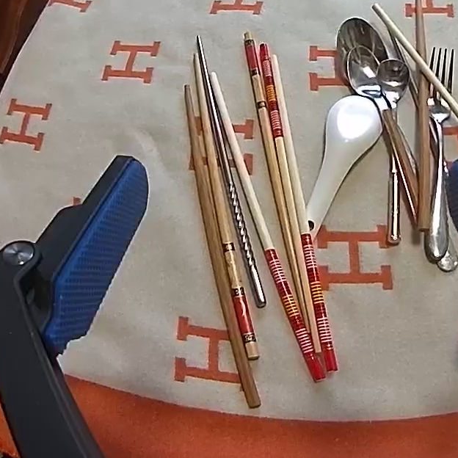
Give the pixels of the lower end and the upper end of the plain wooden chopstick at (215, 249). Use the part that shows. (254, 408) and (187, 85)
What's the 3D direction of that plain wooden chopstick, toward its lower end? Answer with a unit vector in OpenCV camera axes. (0.18, 0.93, -0.31)
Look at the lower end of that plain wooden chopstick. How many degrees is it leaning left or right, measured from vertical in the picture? 12 deg right
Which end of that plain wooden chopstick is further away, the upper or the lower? upper
